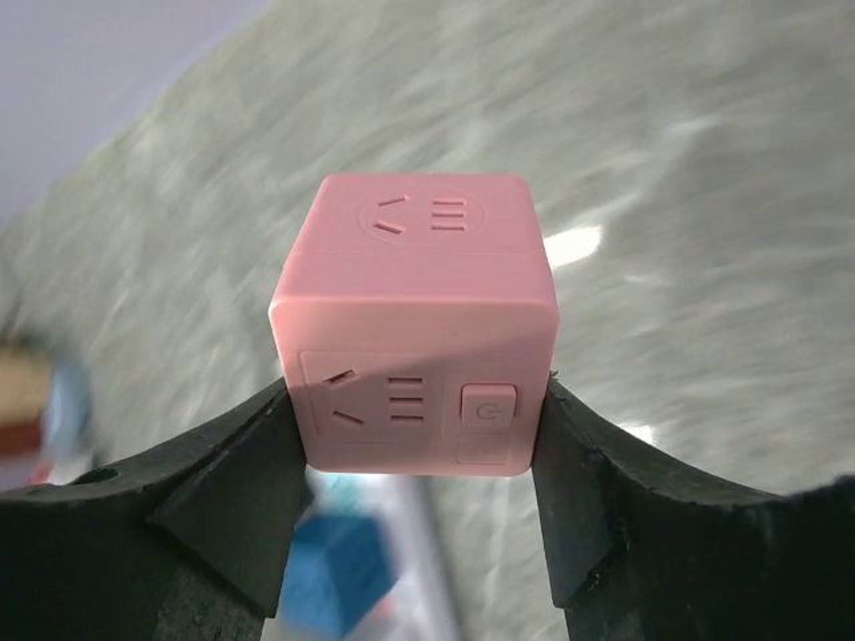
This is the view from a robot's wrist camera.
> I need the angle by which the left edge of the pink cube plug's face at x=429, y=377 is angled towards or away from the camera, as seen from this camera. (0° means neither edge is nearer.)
4 degrees away
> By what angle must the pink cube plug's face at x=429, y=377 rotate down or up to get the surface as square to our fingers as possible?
Turn it 14 degrees down
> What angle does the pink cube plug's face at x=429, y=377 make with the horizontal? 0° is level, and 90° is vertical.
37 degrees
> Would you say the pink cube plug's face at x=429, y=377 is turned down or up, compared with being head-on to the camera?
Down
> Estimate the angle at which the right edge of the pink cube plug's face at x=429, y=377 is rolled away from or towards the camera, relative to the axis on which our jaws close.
2 degrees towards
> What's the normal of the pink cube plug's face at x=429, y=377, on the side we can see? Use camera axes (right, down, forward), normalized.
(-0.05, 0.60, -0.80)
